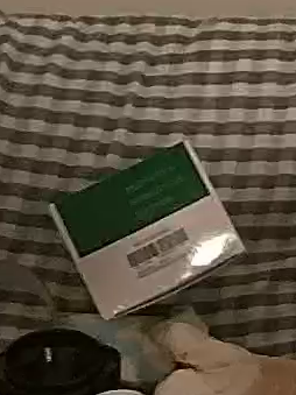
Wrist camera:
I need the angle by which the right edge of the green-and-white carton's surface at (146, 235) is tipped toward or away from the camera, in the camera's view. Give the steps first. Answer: Normal (right, down, forward): (0.04, -0.09, -0.99)
Result: Away by 2 deg
